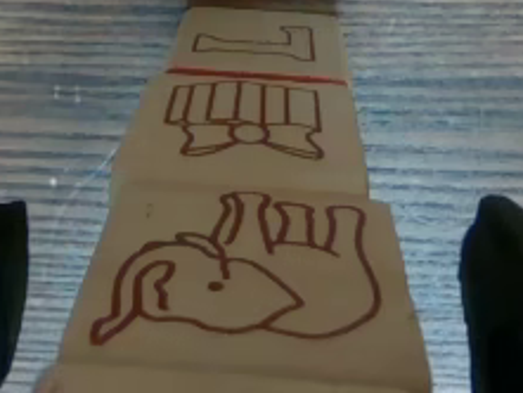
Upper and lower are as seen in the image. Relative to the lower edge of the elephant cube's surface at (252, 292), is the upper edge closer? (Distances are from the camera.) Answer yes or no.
No.
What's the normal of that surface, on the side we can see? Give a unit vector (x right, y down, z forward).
x=0.06, y=-0.84, z=-0.54
